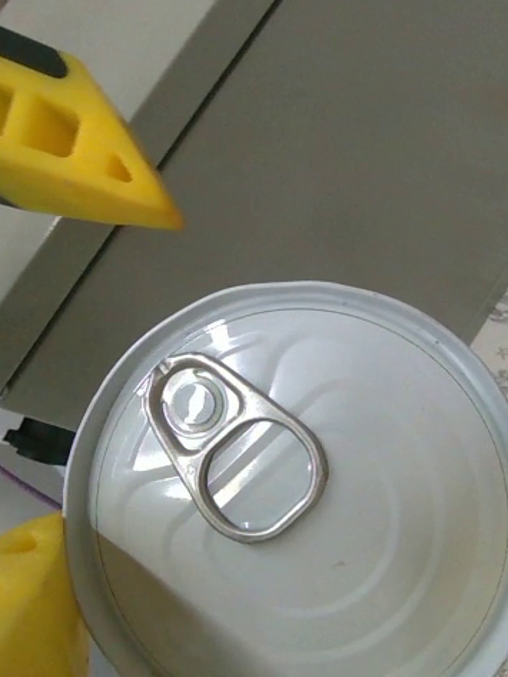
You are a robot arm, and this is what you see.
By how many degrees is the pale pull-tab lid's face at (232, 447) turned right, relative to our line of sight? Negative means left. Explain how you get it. Normal (right, down, forward): [-0.26, -0.24, -0.94]
Result: -17
